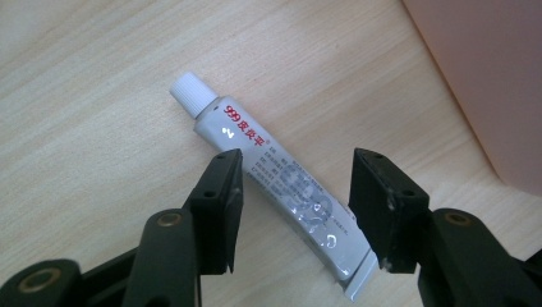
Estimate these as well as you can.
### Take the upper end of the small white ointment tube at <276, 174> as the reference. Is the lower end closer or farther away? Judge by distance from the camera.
Farther away

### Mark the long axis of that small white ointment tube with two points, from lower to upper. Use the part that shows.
<377, 277> and <181, 76>

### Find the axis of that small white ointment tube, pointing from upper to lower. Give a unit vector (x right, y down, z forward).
(0.68, 0.71, 0.20)

